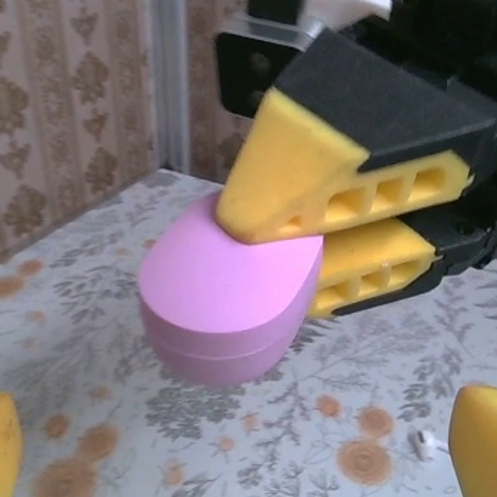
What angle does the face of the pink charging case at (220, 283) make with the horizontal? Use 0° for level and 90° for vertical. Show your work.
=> Normal (right, down, forward): (0.12, -0.73, -0.68)
Up: (0.02, -0.84, -0.54)
Result: 12 degrees
